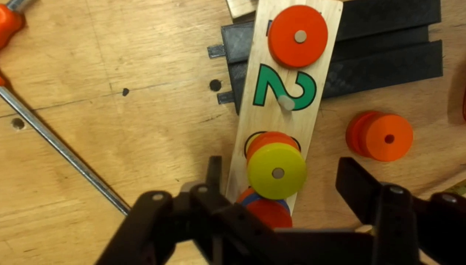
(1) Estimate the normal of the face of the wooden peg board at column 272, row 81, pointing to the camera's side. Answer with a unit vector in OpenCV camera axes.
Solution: (0.02, 0.26, -0.96)
